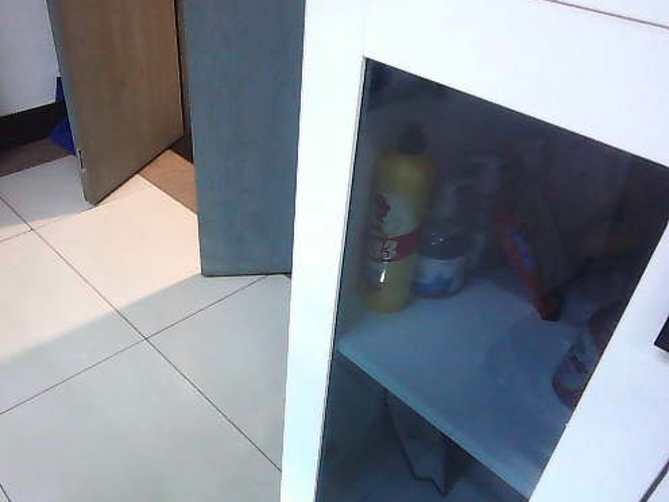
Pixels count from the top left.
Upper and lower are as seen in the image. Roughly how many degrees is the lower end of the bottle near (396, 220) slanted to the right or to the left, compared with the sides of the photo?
left by 11 deg
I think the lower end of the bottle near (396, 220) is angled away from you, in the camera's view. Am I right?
yes
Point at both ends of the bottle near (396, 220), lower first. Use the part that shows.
(378, 310) and (415, 124)
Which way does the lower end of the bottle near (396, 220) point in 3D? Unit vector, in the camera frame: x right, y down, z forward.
(-0.08, 0.77, 0.64)
